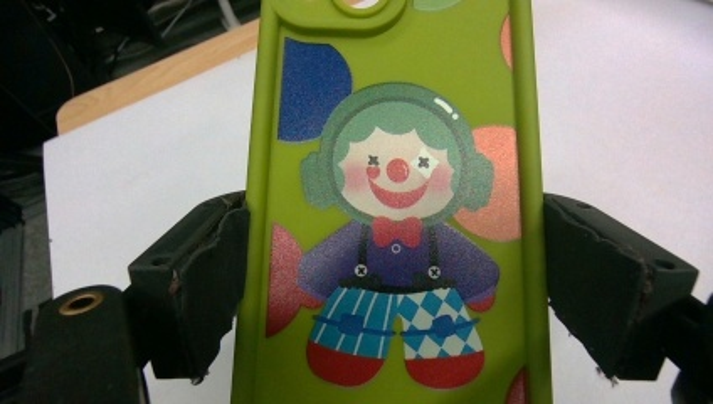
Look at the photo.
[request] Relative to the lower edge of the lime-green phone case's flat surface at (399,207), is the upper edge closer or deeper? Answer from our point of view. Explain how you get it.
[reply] Normal (right, down, forward): [-0.02, -0.16, -0.99]
Result: deeper
